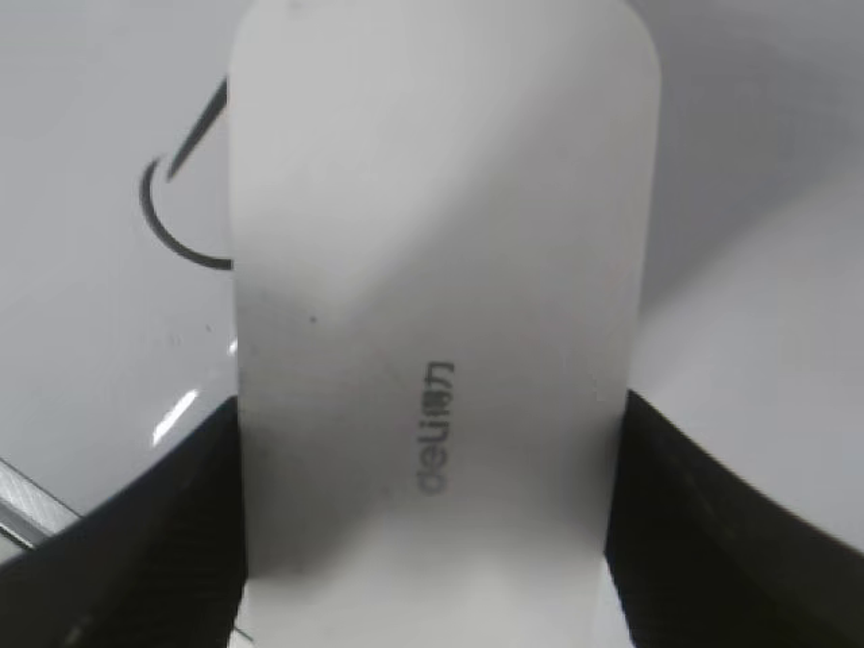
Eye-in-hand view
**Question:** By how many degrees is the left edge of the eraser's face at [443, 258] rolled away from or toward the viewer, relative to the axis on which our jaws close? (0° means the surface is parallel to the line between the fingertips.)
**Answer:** toward the viewer by 1 deg

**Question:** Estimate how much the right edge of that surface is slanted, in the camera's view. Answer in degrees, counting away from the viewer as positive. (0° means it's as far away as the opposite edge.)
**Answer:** 4

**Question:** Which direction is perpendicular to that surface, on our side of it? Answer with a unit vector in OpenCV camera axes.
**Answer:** (0.05, 0.22, -0.97)

